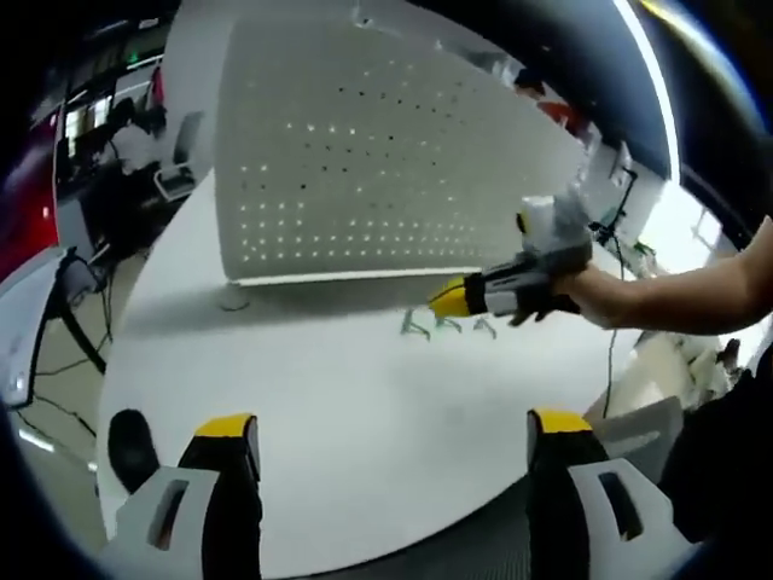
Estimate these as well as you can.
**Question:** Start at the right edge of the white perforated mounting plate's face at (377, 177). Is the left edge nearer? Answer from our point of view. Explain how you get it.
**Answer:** Normal (right, down, forward): (0.36, 0.65, -0.67)
Result: yes

